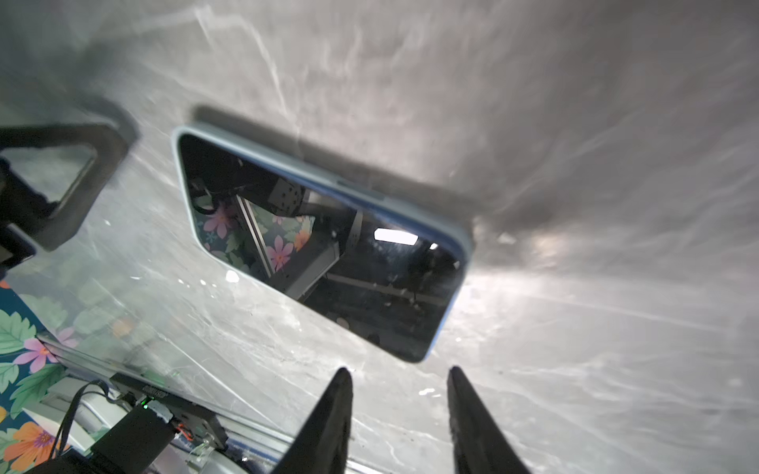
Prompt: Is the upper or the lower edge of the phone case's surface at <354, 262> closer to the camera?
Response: Upper

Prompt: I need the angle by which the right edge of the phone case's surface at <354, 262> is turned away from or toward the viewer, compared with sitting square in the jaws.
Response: Toward by 17 degrees

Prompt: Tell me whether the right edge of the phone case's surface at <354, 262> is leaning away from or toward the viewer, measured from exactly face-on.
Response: Toward

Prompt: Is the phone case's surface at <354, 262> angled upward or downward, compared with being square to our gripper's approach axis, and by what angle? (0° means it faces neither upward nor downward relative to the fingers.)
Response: Down by 1 degree

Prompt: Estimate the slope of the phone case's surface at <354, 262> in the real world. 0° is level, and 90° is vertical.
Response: 3 degrees

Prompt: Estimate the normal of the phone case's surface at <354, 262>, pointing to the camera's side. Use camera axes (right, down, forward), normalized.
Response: [-0.33, 0.46, -0.82]

